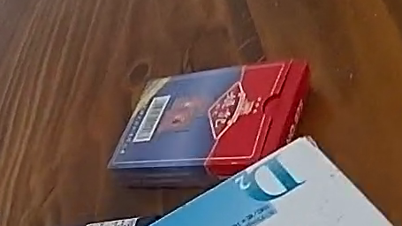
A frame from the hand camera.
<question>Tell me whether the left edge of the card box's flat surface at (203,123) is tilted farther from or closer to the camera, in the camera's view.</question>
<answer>farther</answer>
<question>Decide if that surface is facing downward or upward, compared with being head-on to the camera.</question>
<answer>up</answer>
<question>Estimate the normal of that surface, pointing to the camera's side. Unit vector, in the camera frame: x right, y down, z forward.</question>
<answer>x=-0.52, y=-0.61, z=-0.59</answer>
